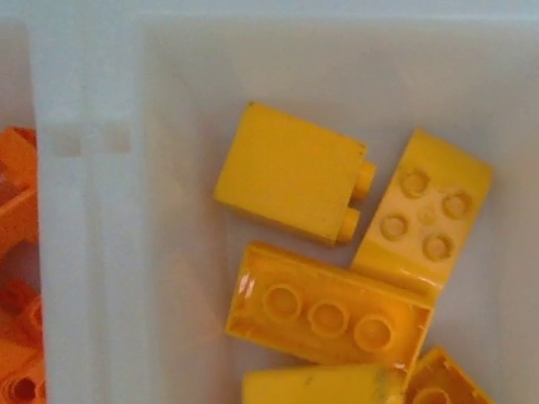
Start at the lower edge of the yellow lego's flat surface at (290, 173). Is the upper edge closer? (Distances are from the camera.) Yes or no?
no
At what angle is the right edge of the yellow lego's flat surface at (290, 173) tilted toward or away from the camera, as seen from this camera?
2° toward the camera
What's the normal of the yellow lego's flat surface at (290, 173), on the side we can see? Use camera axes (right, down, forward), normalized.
[-0.08, -0.13, -0.99]
